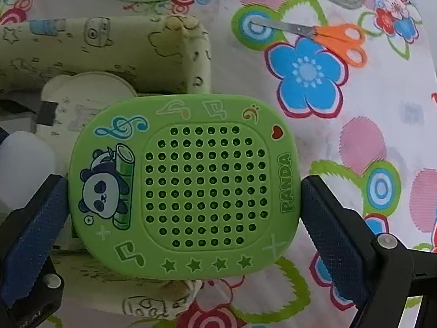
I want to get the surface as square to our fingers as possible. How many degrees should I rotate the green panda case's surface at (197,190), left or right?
Turn it 1° right.

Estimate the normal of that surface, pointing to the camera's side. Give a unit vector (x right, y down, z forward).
[0.11, -0.08, -0.99]

